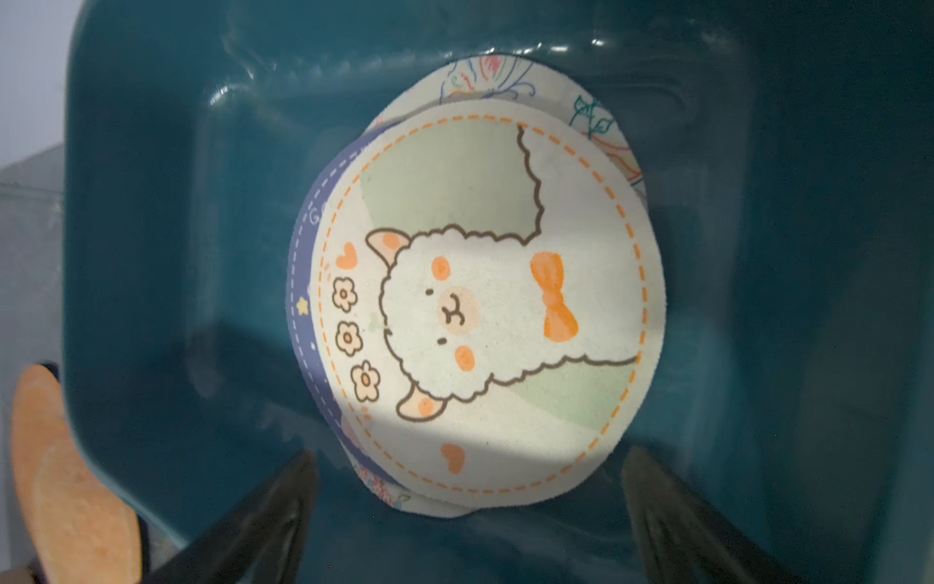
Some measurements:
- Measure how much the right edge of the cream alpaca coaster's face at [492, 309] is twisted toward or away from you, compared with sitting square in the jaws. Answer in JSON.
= {"direction": "toward", "degrees": 22}
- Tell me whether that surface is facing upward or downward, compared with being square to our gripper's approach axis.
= up
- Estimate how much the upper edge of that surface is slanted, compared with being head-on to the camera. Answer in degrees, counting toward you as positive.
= 5
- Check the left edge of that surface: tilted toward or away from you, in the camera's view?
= away
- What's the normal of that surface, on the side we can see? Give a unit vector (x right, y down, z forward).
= [-0.38, 0.04, -0.92]
